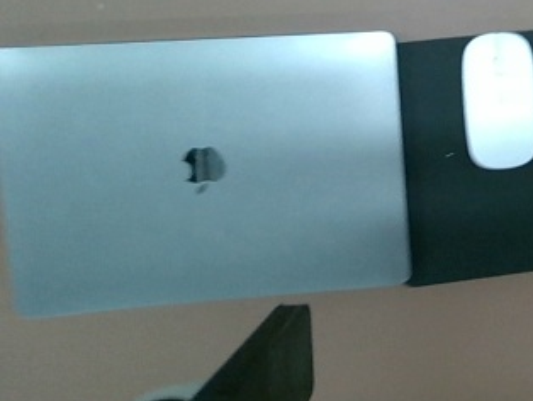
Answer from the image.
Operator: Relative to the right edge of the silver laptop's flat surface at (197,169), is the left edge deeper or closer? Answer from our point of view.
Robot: deeper
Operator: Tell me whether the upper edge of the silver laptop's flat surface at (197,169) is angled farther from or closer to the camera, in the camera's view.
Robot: closer to the camera
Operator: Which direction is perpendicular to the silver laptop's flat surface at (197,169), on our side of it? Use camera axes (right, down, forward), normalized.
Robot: x=-0.26, y=0.24, z=-0.93
